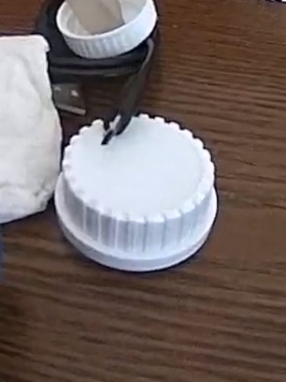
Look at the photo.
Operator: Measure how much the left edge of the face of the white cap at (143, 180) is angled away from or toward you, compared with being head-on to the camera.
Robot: 0°.
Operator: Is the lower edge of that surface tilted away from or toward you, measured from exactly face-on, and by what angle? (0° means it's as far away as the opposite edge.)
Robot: Toward by 37°.
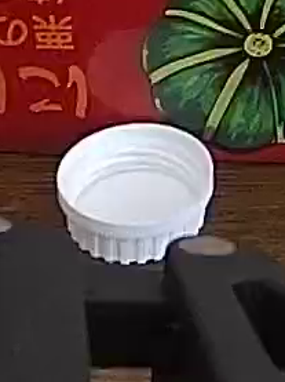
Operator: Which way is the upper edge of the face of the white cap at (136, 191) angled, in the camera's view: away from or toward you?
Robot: Away.
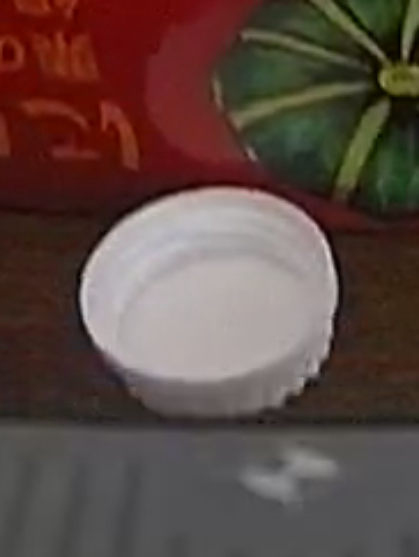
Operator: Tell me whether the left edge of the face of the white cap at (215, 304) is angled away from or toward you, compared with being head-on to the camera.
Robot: Away.
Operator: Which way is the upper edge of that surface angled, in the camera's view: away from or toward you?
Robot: Away.
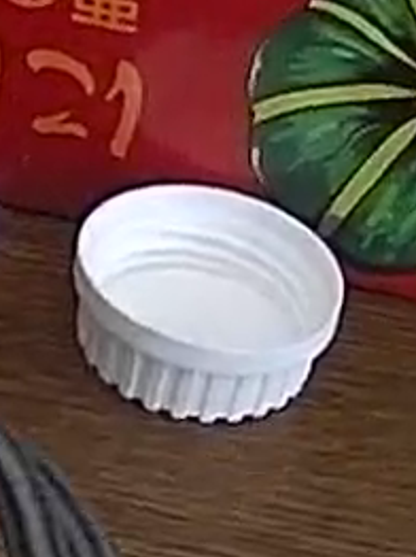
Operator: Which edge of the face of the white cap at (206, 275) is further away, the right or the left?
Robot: Right.
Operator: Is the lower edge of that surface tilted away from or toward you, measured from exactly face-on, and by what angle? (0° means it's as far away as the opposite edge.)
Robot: Toward by 45°.
